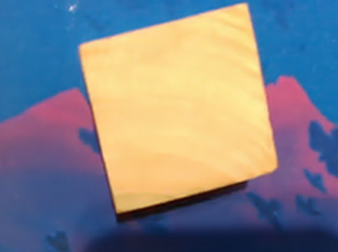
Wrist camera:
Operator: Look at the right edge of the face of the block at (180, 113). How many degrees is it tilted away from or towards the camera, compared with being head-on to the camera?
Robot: 5 degrees away
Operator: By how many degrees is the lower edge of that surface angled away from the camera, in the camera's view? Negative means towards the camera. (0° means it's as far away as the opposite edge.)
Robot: -1
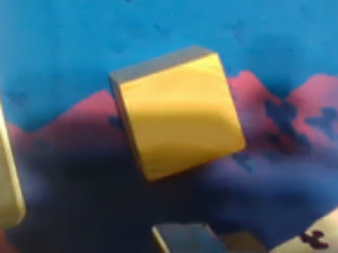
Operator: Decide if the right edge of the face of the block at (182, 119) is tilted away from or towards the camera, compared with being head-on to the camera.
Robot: away
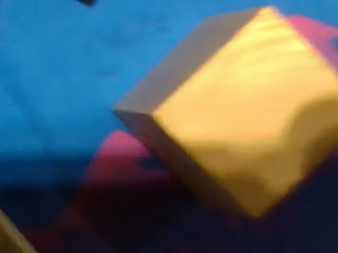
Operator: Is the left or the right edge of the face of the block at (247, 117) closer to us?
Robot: left
